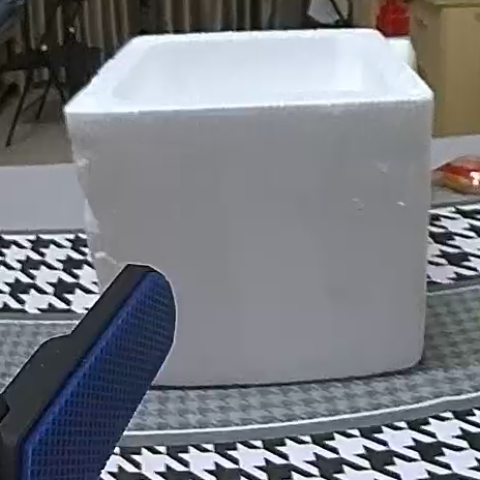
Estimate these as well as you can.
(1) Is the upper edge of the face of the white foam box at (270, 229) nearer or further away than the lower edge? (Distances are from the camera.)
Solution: nearer
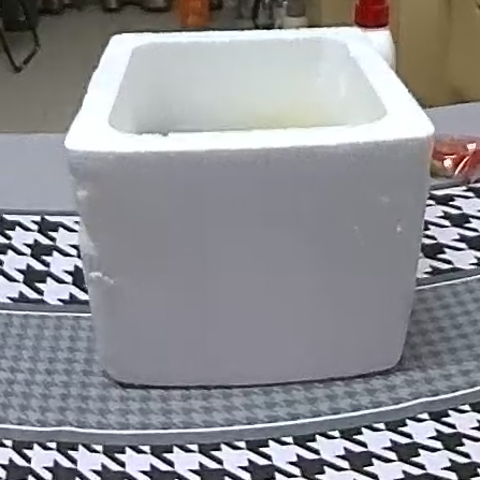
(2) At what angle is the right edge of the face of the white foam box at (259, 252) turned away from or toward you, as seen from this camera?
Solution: away by 5 degrees
